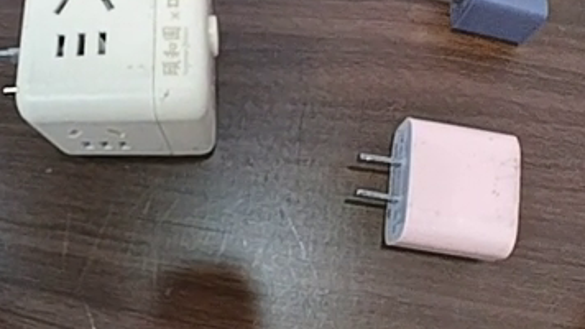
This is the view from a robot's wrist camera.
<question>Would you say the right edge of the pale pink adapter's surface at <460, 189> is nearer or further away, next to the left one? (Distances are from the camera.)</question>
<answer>Further away</answer>
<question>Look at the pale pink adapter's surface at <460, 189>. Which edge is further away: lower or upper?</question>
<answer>Upper</answer>
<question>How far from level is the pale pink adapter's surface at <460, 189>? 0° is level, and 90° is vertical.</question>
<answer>1°</answer>
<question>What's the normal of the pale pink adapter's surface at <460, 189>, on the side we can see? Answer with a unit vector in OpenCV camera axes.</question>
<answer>x=0.09, y=-0.22, z=-0.97</answer>
